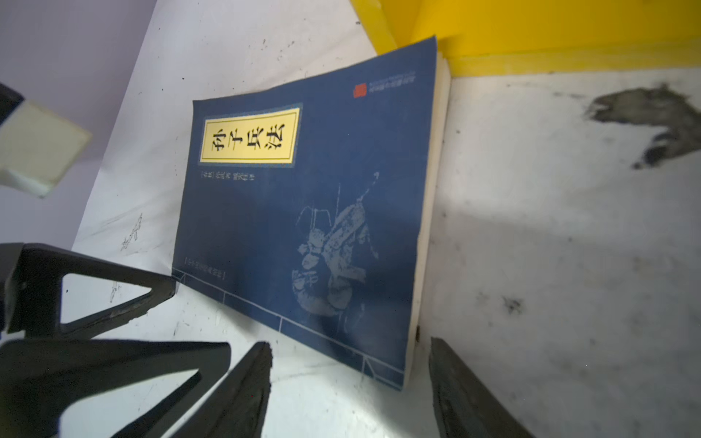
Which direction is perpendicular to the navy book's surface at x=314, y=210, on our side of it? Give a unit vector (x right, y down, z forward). [-0.51, -0.09, -0.85]
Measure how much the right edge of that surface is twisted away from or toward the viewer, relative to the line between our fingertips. 32 degrees toward.
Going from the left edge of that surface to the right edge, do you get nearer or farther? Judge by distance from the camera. Nearer.
